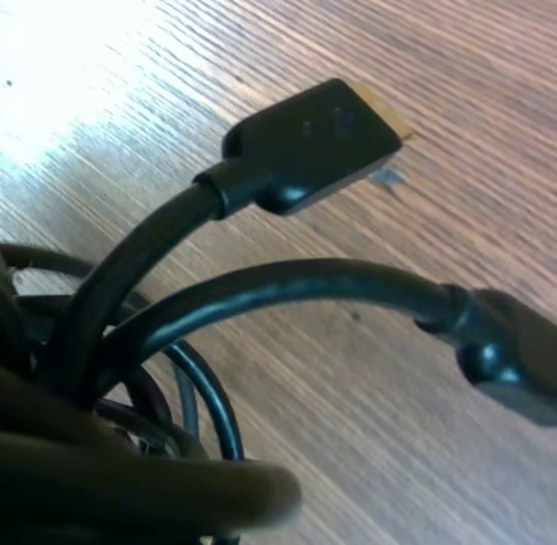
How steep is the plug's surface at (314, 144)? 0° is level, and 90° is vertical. 26 degrees
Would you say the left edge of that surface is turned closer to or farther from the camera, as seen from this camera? closer
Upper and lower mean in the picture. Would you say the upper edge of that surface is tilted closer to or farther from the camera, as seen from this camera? farther
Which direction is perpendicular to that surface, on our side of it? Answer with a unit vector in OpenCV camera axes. [0.43, -0.26, -0.87]
